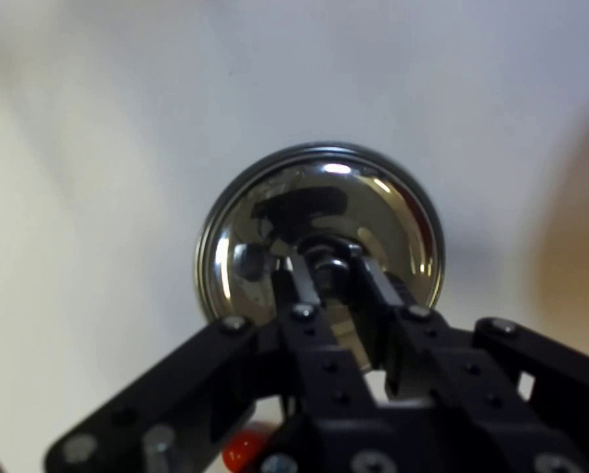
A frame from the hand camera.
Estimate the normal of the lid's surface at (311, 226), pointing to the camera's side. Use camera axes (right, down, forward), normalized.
(0.09, 0.20, -0.98)
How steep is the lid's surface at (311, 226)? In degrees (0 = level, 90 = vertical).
2 degrees.
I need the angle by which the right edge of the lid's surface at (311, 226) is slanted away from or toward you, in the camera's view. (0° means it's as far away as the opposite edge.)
7 degrees away from me.
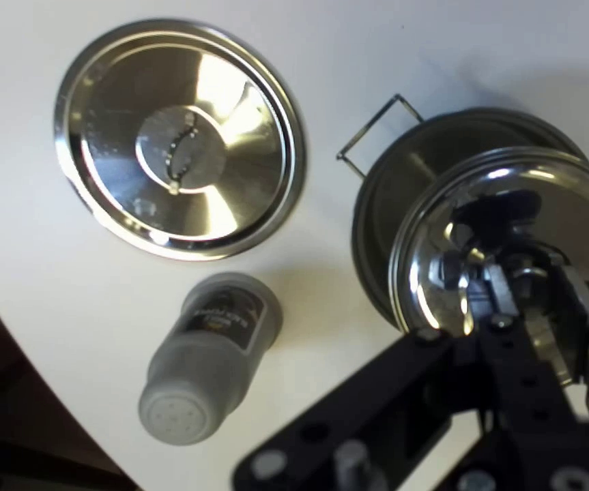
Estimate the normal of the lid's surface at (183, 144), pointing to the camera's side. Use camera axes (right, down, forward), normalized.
(-0.19, 0.33, -0.93)
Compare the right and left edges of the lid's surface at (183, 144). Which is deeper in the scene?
The left edge.
